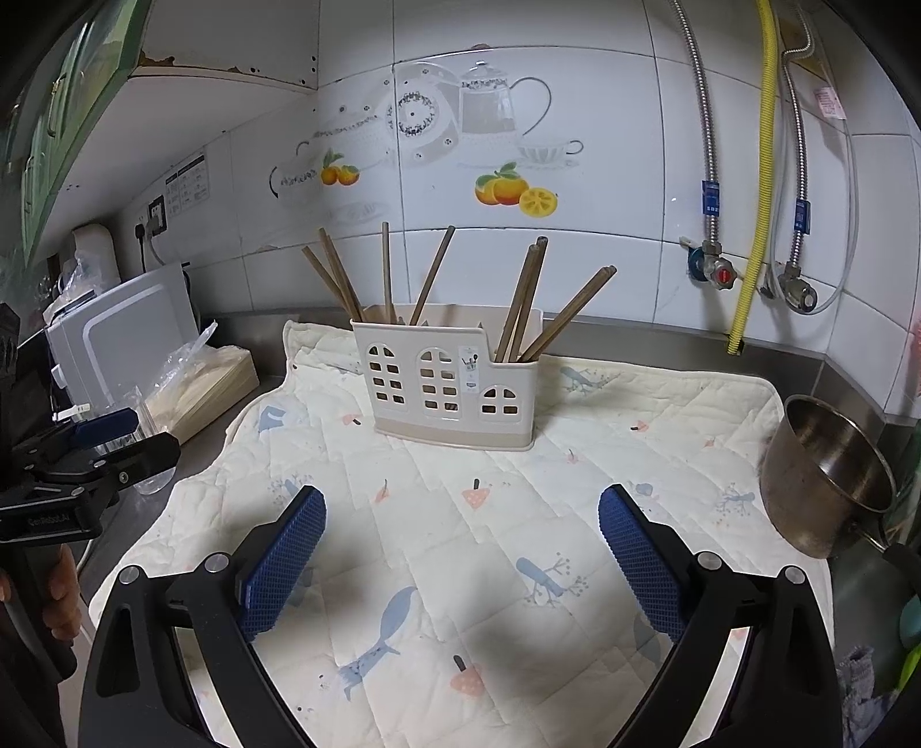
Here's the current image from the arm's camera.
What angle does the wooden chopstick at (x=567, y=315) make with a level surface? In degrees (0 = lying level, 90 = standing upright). 53°
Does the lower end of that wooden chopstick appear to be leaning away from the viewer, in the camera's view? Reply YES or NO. YES
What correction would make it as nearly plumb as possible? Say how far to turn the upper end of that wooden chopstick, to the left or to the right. turn it to the left by 33°
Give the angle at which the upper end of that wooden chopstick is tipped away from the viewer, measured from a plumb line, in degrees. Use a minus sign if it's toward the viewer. -23
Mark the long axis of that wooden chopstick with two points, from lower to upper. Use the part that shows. (x=521, y=364) and (x=612, y=265)
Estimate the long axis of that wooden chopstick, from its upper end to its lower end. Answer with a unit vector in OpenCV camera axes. [-0.36, 0.50, 0.79]
